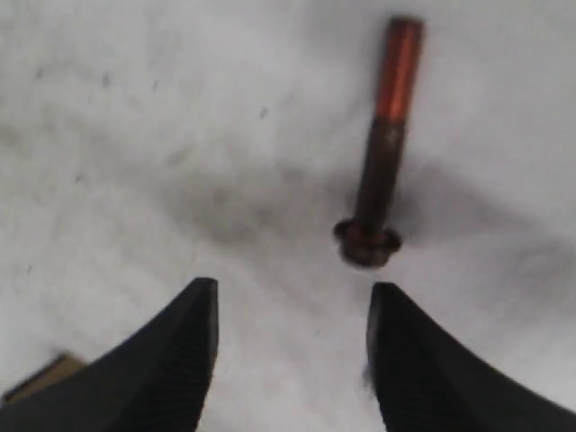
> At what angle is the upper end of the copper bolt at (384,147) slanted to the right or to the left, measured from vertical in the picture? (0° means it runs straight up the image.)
10° right
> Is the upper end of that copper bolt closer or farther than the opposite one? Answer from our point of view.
Closer
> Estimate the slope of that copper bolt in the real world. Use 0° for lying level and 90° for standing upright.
2°
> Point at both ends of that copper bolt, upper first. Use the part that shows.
(408,17) and (362,266)
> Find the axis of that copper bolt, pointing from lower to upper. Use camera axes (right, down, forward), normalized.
(0.07, -0.87, -0.49)
